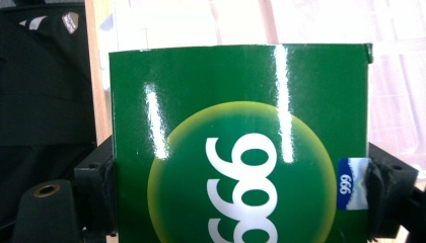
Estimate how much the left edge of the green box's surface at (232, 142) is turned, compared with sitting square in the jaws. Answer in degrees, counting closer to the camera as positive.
-1
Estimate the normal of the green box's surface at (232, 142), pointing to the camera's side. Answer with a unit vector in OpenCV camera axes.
[-0.01, 0.05, -1.00]
